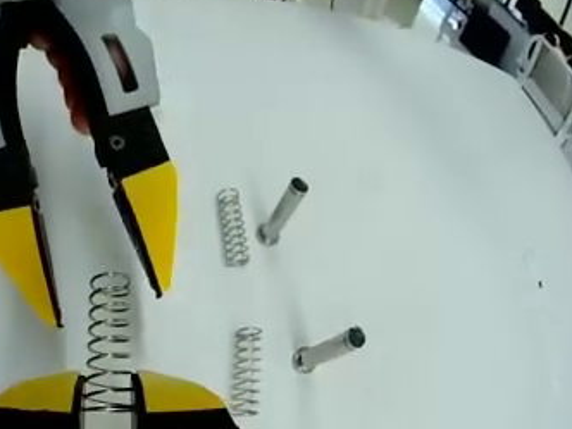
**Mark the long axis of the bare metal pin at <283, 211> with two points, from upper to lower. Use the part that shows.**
<303, 180> and <262, 243>

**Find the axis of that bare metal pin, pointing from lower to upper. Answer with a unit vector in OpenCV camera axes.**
(0.37, -0.53, -0.77)

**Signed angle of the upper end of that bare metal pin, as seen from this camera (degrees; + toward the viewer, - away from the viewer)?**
51

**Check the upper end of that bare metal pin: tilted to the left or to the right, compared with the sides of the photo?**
To the right

